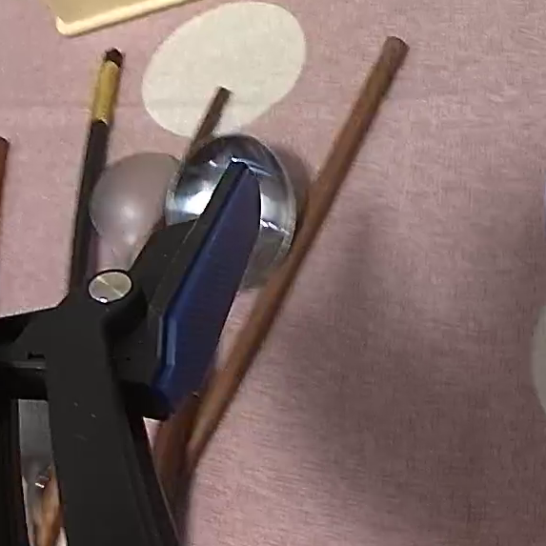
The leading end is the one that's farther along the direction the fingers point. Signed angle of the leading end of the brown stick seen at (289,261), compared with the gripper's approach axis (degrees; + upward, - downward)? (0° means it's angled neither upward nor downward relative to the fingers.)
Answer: 37
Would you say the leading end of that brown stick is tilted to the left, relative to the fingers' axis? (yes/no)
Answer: No
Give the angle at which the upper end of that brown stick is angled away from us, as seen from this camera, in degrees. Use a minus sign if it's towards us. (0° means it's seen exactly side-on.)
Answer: 11
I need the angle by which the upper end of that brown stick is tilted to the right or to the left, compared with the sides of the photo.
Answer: Right by 27°
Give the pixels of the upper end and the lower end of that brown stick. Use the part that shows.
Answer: (401,39) and (179,477)
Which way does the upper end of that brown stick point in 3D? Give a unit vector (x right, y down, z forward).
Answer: [0.45, -0.88, 0.12]
